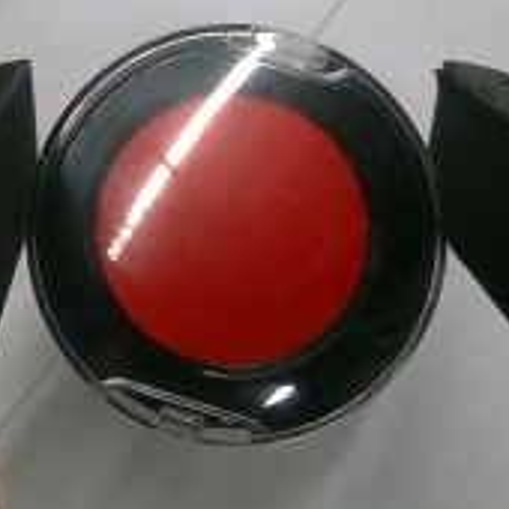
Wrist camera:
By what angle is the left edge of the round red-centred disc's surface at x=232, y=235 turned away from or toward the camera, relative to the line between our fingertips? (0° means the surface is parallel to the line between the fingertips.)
0 degrees
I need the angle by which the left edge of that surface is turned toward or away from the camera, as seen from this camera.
toward the camera by 4 degrees
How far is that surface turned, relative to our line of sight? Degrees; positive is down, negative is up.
-5
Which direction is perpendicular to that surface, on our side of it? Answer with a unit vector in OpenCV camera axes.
[0.10, -0.06, -0.99]
